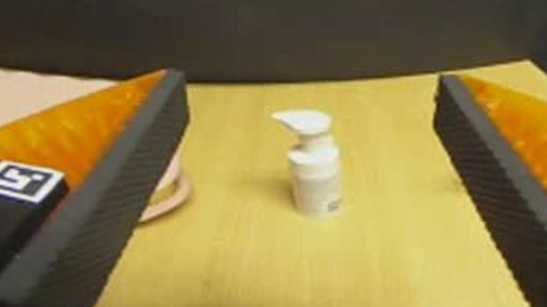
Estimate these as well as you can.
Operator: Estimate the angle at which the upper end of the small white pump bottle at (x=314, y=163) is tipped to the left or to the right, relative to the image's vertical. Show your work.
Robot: Ends: upper (x=310, y=108); lower (x=319, y=218)
Result: 5° left
